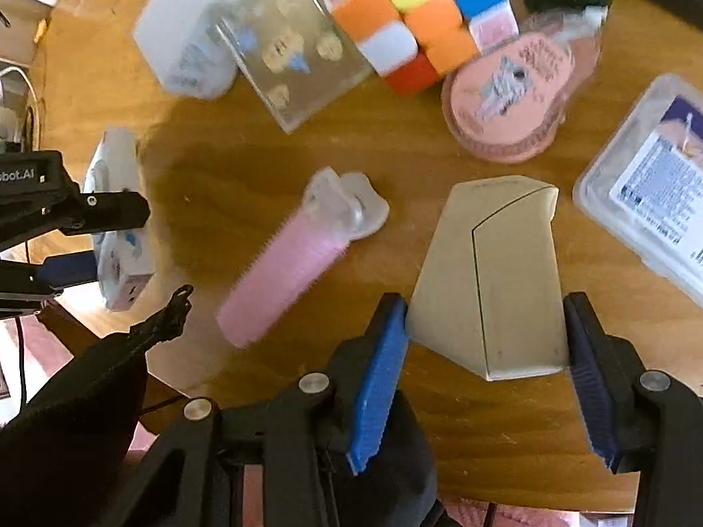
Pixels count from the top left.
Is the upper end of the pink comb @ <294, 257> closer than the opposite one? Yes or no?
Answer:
Yes
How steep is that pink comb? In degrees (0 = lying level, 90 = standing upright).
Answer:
1 deg
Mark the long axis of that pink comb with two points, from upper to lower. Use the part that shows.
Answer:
<367, 177> and <226, 340>
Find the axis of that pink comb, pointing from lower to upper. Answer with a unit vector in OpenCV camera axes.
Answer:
(0.63, -0.64, -0.43)
